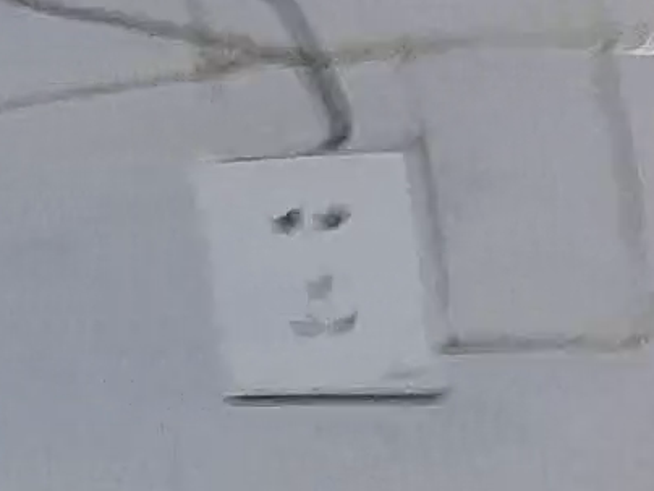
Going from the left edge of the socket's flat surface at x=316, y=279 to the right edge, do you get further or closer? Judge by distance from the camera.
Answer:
Closer
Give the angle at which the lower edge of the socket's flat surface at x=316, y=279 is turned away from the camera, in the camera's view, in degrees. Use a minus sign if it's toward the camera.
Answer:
9
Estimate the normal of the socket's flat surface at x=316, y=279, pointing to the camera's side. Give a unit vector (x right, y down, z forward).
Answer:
x=-0.17, y=0.12, z=-0.98
